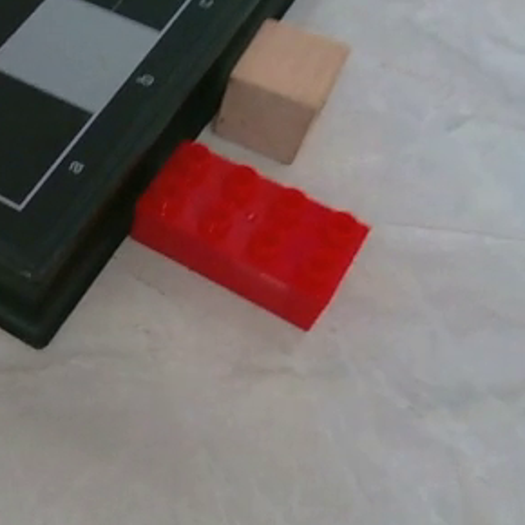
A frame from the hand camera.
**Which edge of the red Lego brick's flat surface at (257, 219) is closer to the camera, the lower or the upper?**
the lower edge

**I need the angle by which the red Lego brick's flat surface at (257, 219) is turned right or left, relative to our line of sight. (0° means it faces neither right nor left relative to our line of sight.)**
right by 14°

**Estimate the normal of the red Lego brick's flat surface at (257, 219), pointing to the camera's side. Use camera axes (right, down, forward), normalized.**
(0.23, -0.38, -0.89)

